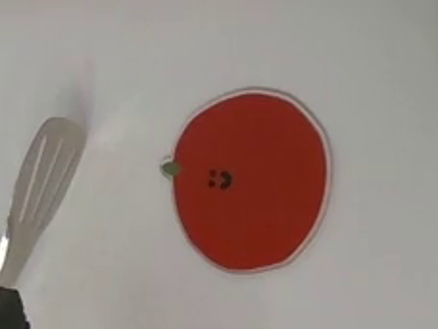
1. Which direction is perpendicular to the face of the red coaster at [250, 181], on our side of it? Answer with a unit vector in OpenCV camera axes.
[-0.31, -0.21, -0.93]
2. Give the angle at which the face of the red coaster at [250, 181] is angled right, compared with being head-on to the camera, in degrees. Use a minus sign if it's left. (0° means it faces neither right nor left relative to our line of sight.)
-16
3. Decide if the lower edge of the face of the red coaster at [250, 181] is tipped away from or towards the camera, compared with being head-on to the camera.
towards
